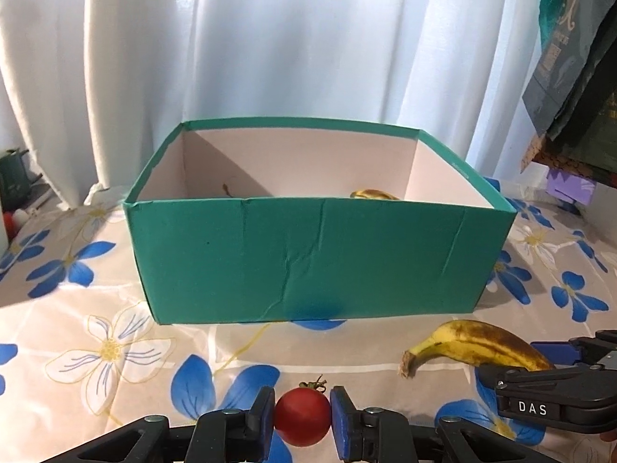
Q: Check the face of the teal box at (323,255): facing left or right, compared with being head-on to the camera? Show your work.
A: Normal (right, down, forward): [0.13, 0.53, -0.84]
Result: right
